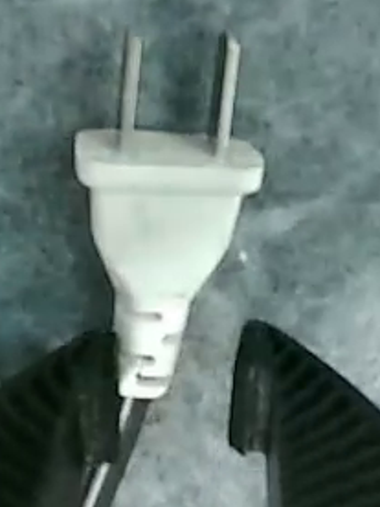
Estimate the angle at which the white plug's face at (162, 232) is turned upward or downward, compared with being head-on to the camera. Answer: 21° down
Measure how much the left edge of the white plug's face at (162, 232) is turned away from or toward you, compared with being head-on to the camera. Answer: 5° toward
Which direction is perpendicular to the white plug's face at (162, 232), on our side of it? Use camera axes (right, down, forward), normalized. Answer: [0.11, 0.38, -0.92]
